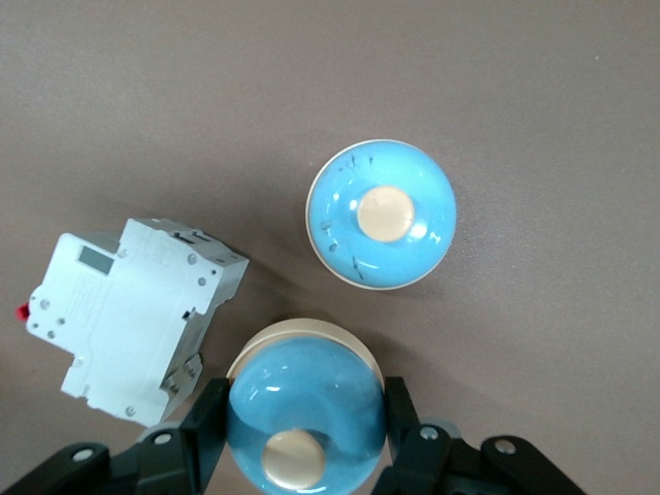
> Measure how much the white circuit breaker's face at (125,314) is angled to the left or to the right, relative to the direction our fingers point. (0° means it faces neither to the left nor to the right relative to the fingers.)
4 degrees left
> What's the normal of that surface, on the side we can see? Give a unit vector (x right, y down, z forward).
[-0.07, 0.06, -1.00]
